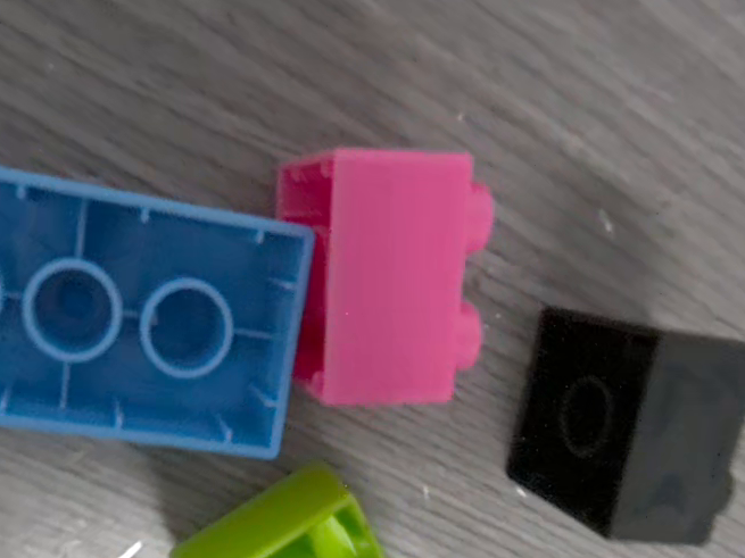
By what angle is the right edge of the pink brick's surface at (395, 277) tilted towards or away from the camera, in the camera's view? 22° away
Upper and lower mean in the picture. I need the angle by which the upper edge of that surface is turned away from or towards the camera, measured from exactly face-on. 5° towards
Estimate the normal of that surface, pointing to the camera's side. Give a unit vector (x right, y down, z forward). (0.34, 0.09, -0.93)
